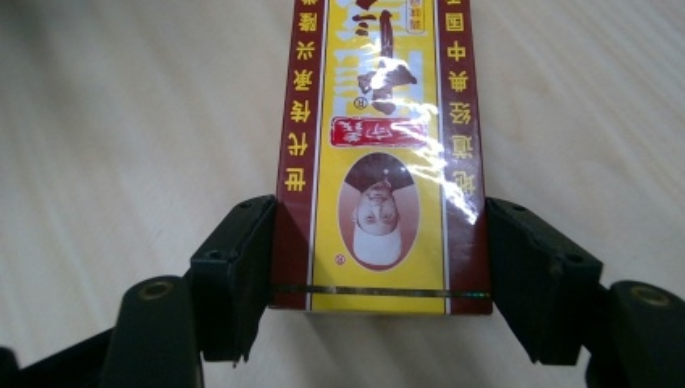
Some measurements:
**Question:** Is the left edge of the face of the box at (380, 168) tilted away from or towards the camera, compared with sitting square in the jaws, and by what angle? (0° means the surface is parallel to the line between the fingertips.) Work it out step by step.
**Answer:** Normal (right, down, forward): x=-0.05, y=-0.26, z=-0.96
Line between the fingertips: x=1.00, y=0.01, z=0.01
Result: 4° away.

